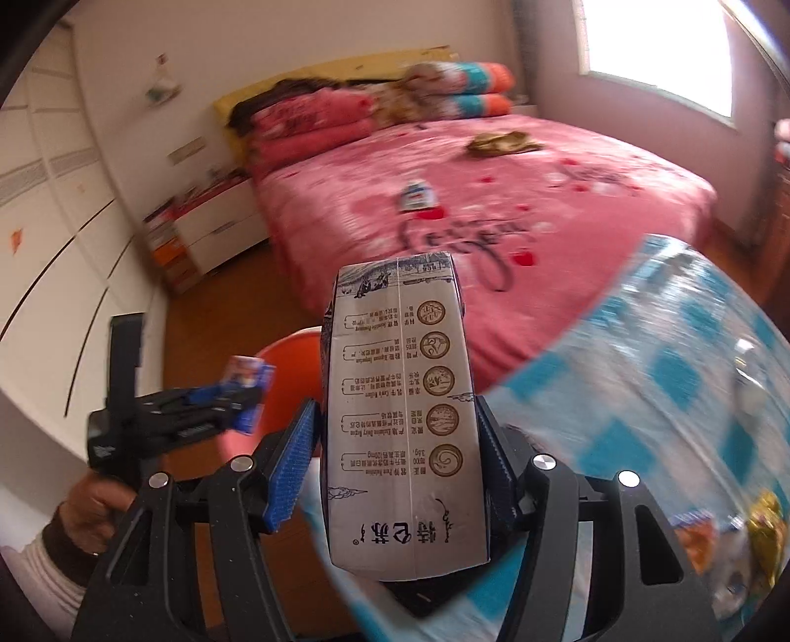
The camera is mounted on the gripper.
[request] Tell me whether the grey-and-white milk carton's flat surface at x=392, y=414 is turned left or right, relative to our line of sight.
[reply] Left
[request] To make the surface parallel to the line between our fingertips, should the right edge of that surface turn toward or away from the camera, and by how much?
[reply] Turn it away from the camera by 9 degrees
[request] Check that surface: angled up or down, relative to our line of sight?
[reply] Up
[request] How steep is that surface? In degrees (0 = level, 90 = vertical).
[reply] 12 degrees
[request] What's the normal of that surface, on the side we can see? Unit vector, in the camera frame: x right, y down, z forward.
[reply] (-0.16, -0.53, -0.83)
